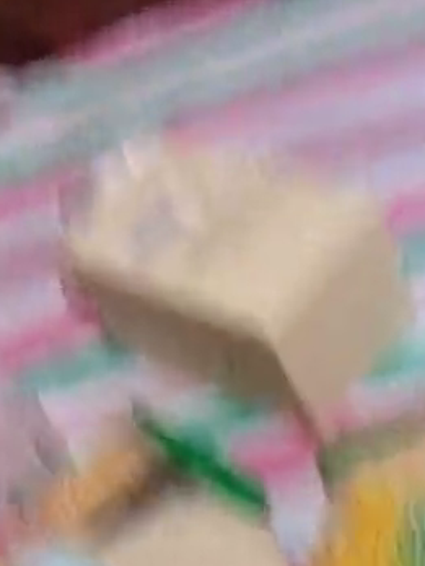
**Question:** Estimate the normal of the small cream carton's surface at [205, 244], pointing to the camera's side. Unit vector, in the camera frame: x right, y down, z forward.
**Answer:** x=-0.40, y=-0.66, z=-0.63

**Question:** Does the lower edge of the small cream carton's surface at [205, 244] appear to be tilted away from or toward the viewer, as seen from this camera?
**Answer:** Toward the viewer.

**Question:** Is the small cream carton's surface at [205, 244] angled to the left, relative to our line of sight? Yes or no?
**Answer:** Yes.

